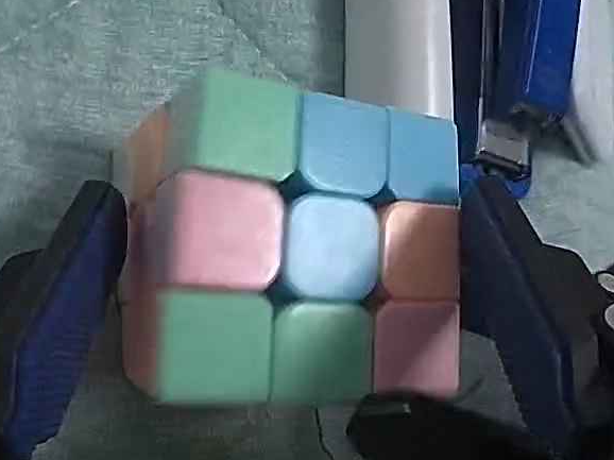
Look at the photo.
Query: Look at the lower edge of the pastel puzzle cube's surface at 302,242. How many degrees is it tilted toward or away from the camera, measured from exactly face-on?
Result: 3° toward the camera
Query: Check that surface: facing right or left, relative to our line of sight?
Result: right
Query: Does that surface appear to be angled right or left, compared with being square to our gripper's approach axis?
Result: right
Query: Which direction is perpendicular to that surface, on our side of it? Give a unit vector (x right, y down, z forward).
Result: [0.41, -0.07, -0.91]
